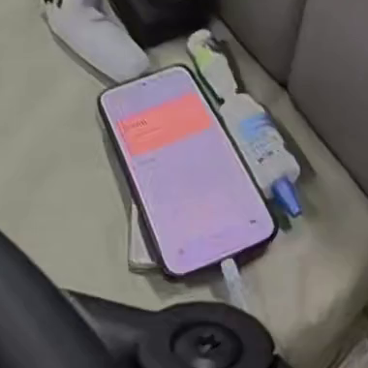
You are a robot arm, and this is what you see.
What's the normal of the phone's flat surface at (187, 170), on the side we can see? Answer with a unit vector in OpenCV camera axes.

x=0.07, y=-0.51, z=-0.85

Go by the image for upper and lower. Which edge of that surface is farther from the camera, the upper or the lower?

upper

